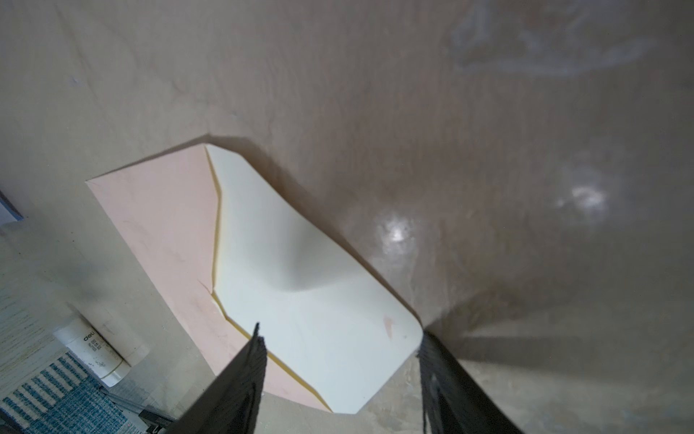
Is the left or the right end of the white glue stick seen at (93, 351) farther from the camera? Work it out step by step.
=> Ends: right (121, 378); left (63, 321)
Axis, left to right (right, down, forward): x=0.45, y=0.84, z=0.31
Result: Right
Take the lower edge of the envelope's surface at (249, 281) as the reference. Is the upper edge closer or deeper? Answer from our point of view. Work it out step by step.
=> Normal (right, down, forward): x=-0.36, y=0.48, z=-0.80
Result: Closer
